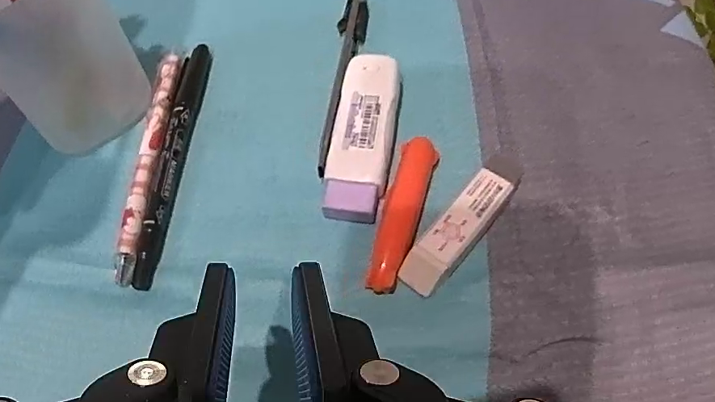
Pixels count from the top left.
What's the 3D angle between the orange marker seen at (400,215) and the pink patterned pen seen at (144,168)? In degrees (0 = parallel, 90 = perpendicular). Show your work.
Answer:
Ends: upper (424,136); lower (374,292)
Axis, lower to upper (right, down, forward): x=0.31, y=-0.84, z=0.44
Other ends: upper (173,53); lower (119,285)
Other axis, lower to upper: x=-0.04, y=-0.86, z=0.50
Result: 20°
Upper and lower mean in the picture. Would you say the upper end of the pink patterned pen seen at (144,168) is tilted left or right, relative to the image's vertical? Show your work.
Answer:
Ends: upper (173,53); lower (119,285)
Result: right
